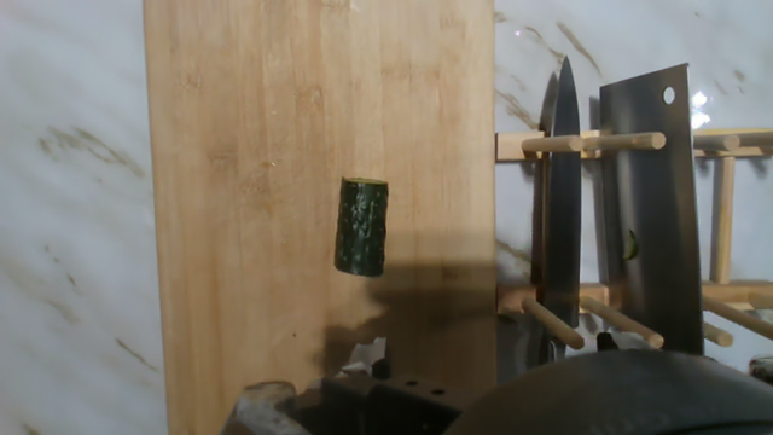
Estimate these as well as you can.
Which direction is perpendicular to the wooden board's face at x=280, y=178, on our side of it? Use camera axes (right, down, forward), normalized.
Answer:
[0.04, 0.09, -1.00]
